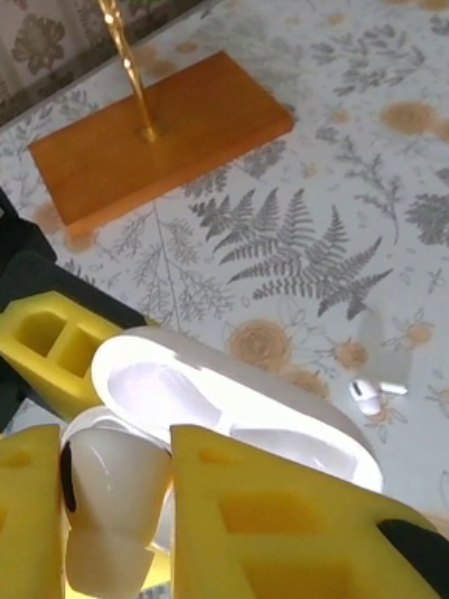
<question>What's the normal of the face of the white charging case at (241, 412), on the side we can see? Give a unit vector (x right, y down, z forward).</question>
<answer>x=-0.28, y=0.43, z=-0.86</answer>
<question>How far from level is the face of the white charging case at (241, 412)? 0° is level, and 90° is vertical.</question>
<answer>58 degrees</answer>
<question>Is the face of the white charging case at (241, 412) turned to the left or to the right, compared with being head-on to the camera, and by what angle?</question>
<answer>19 degrees to the left</answer>
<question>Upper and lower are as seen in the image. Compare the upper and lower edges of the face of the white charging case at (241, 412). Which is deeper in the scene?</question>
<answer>the lower edge</answer>
